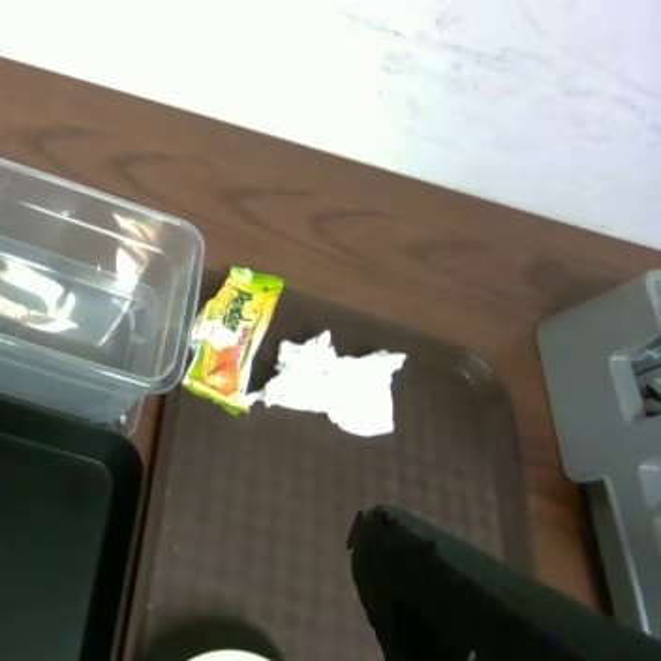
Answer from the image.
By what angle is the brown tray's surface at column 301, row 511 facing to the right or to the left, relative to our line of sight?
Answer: 31 deg right
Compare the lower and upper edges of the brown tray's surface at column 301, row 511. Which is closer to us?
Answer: Lower
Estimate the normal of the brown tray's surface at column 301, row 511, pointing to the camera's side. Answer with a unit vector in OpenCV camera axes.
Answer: [0.53, -0.45, -0.72]
